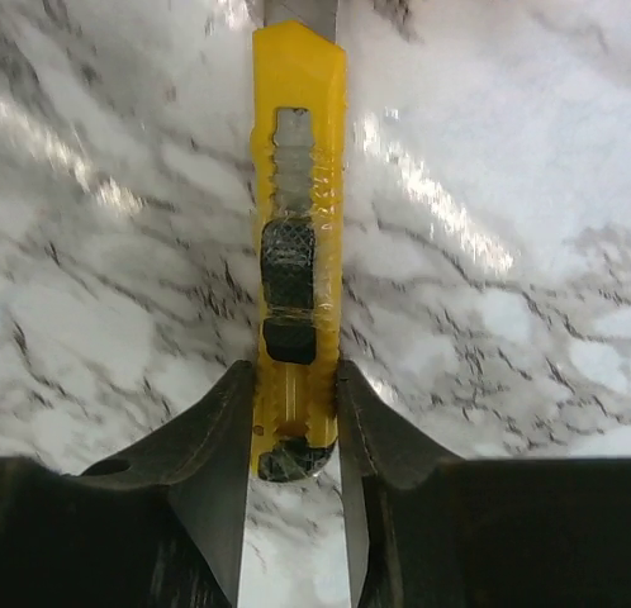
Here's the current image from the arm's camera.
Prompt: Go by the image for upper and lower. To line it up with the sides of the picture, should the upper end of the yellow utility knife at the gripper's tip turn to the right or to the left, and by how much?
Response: Turn it 1 degree left

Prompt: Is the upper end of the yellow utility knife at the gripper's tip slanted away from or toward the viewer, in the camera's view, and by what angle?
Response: 15 degrees toward

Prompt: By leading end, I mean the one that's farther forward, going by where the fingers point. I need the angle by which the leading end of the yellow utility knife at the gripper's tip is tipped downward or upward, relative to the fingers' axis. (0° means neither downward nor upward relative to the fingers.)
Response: 58 degrees up

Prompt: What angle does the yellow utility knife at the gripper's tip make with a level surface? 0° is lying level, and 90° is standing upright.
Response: 6 degrees

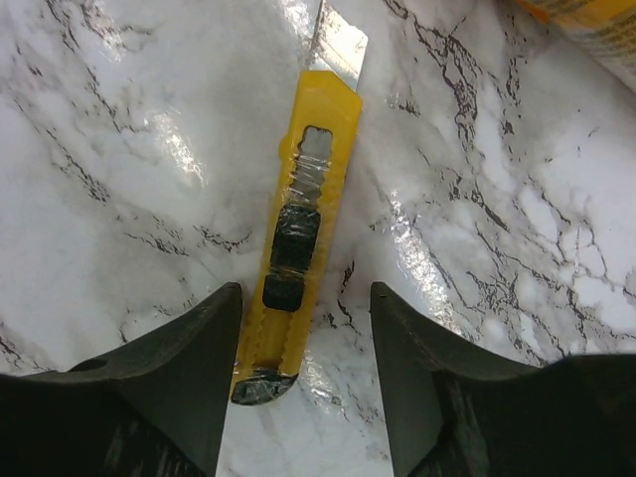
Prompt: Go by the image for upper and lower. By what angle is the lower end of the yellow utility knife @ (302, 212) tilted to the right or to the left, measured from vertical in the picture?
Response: 12 degrees left

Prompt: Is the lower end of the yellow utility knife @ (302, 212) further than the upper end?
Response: Yes

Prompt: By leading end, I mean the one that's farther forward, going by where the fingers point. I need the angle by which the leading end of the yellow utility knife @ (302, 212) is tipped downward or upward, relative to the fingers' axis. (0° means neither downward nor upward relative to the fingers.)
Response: 52 degrees up

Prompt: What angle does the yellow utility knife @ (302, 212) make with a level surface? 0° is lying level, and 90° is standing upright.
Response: 3 degrees

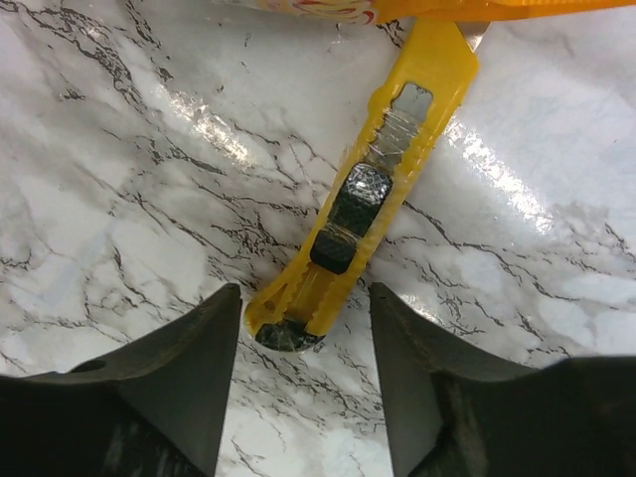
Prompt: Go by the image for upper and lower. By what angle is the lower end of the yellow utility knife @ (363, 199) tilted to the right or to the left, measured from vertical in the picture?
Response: 28 degrees left

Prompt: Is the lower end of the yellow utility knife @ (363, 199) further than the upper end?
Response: Yes

